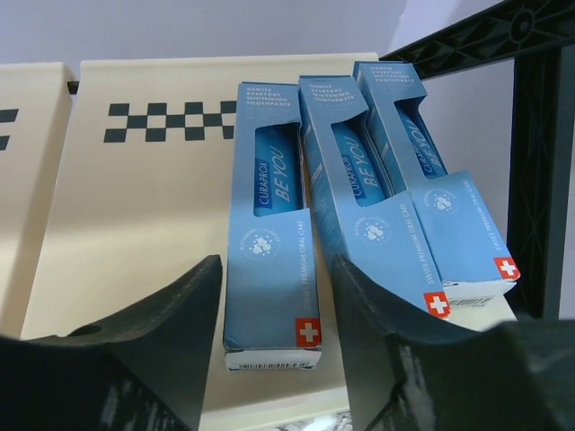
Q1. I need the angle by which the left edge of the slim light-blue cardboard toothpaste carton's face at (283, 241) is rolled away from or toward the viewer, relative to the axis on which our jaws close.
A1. Toward by 8°

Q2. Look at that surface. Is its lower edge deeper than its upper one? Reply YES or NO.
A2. NO

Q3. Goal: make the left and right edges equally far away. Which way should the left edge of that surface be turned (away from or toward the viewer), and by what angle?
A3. Turn it away from the viewer by 7°

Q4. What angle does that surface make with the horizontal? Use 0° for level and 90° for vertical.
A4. 2°

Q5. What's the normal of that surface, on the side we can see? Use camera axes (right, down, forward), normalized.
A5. x=0.12, y=-0.58, z=-0.81

